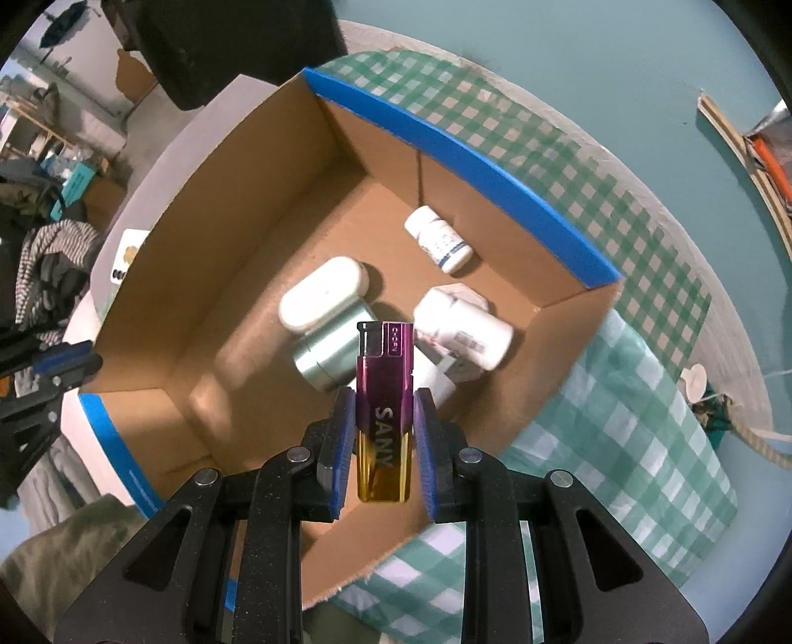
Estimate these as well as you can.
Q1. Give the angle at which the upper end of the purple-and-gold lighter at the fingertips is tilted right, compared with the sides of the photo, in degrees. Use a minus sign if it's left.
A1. 2

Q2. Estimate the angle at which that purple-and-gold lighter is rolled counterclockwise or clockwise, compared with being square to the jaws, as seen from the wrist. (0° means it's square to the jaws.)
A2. clockwise by 1 degree

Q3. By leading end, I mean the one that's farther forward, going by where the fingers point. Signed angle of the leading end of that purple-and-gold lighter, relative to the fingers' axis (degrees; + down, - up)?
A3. -71

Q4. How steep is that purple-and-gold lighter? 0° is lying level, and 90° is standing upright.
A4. 2 degrees

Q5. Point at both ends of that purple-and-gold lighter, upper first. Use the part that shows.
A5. 386,321 and 381,502

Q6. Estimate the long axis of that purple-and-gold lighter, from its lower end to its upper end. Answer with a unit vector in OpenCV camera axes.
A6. [0.02, -1.00, 0.07]

